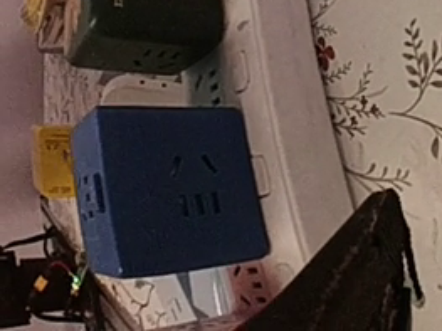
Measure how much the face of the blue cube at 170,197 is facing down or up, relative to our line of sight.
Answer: 3 degrees up
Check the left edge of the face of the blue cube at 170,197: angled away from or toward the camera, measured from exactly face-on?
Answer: toward
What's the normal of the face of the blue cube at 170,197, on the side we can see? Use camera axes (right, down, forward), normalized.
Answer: x=0.40, y=-0.10, z=-0.91
